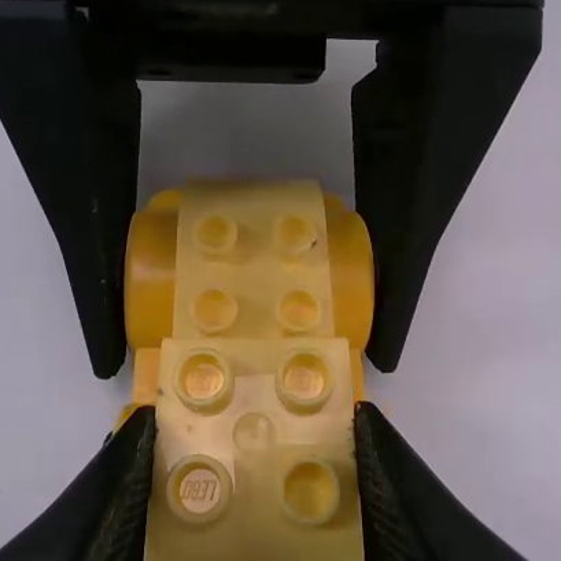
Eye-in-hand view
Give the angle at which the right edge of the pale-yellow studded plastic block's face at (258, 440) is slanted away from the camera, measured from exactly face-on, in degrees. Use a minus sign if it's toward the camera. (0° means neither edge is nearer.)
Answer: 0
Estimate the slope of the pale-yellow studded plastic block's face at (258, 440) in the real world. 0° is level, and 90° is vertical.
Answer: 5°
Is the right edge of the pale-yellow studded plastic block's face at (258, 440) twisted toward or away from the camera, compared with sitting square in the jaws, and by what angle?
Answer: 1° away from the camera
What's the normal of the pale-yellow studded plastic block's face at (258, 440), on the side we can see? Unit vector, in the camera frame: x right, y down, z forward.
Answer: x=0.04, y=-0.41, z=-0.91
